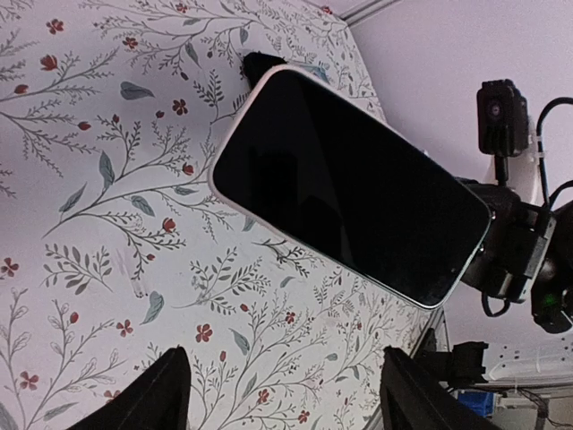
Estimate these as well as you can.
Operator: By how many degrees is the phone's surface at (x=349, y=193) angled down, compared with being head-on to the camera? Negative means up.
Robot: 4
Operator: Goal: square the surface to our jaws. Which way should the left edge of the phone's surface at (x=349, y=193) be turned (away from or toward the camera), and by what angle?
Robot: turn it 2 degrees away from the camera
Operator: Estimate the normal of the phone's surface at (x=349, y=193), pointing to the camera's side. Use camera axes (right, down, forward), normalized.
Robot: [0.04, 0.14, -0.99]
